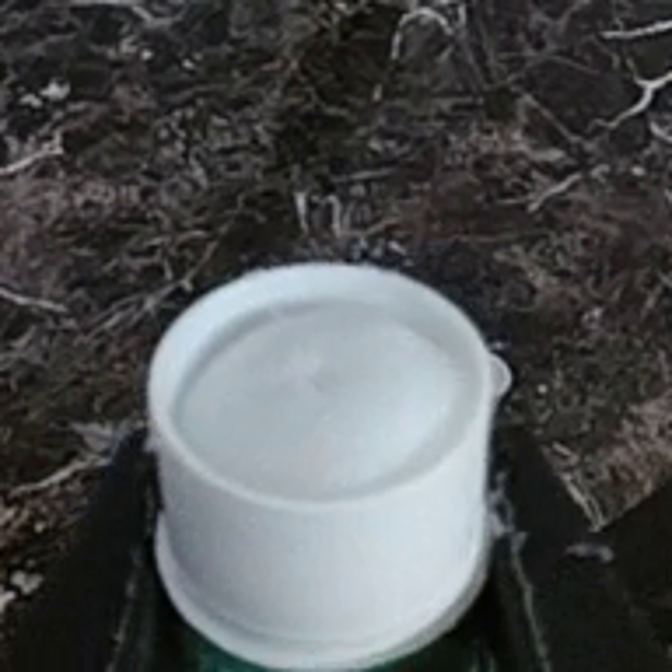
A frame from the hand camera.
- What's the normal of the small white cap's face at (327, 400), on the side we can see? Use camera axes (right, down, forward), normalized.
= x=-0.02, y=-0.48, z=-0.88
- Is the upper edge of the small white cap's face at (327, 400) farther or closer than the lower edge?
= farther
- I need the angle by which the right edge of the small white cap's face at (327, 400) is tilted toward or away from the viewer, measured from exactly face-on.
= toward by 2 degrees
